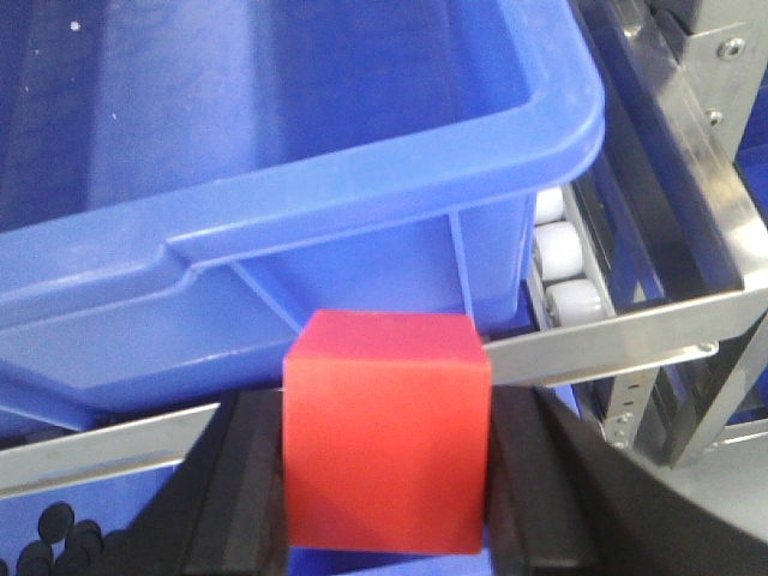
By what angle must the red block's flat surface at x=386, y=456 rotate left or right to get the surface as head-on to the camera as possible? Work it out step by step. Normal (right, down, forward): [0.01, 0.19, -0.98]
Result: turn it left by 1 deg
